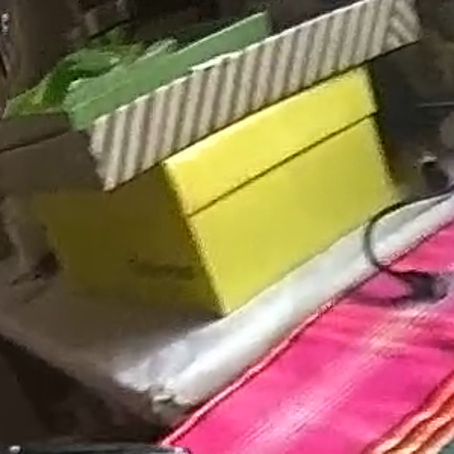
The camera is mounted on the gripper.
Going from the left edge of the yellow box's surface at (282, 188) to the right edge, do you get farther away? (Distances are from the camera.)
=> Yep.
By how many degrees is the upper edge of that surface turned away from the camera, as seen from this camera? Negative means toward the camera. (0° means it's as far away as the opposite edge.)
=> -4
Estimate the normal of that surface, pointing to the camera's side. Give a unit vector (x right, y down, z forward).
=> x=0.50, y=0.07, z=-0.86
